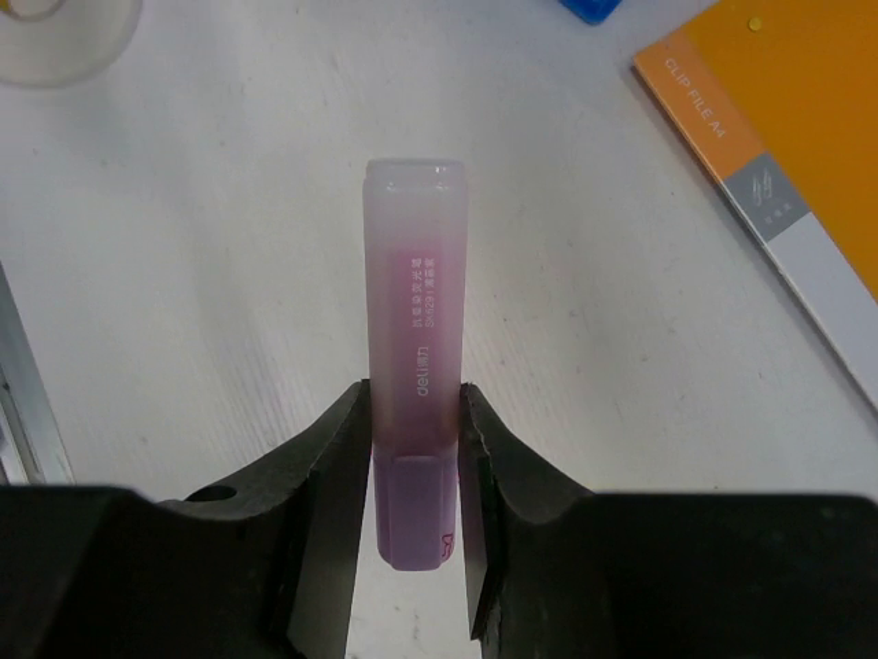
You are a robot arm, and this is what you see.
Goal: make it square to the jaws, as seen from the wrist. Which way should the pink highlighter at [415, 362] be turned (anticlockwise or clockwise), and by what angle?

Turn it 1 deg clockwise.

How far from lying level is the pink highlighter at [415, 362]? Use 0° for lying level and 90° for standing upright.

19 deg.

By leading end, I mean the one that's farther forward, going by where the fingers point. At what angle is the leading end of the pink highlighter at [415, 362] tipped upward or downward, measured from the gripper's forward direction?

54 deg up.

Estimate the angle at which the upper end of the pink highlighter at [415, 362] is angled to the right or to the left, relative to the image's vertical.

1 deg left.

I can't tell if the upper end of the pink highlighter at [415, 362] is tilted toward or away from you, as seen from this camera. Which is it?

Toward.

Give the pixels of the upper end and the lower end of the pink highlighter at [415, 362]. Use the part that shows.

[410, 159] and [420, 570]

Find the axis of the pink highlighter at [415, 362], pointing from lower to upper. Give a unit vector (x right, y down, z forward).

[-0.01, -0.97, -0.25]

